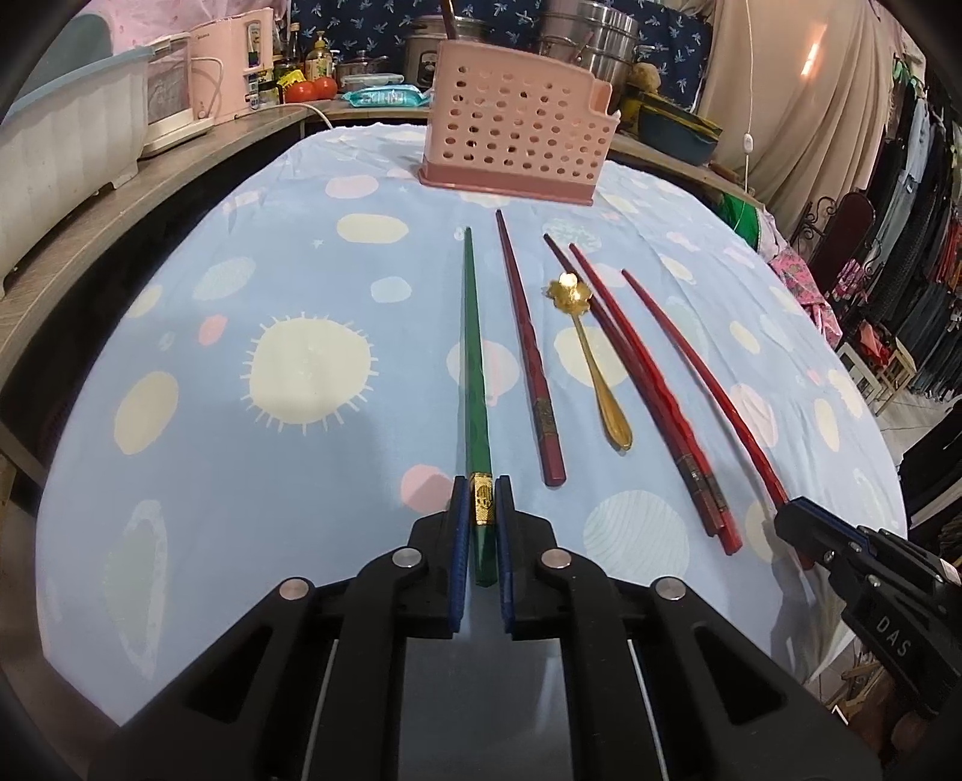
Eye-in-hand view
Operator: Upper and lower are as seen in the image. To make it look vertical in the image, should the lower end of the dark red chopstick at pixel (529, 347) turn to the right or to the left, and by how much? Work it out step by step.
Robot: Ends: lower (556, 486); upper (497, 209)
Result: Turn it left by 12°
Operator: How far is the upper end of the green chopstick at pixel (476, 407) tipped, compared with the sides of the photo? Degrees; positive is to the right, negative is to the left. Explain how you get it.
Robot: Ends: upper (467, 227); lower (486, 586)
Result: -3
